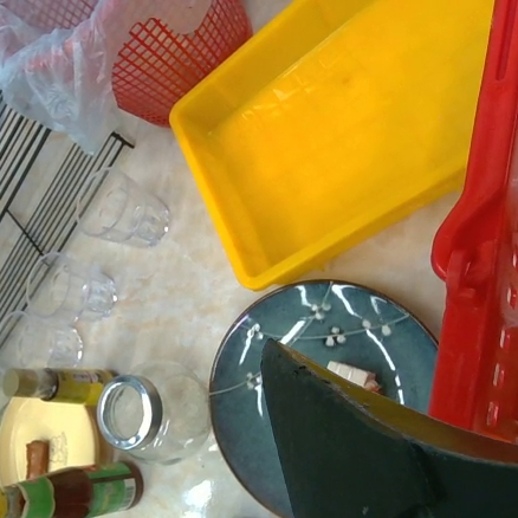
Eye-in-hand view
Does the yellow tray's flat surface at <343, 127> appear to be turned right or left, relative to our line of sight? left
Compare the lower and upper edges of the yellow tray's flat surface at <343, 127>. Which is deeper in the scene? upper
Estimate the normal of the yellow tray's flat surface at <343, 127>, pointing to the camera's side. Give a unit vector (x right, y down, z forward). x=-0.42, y=-0.24, z=-0.87
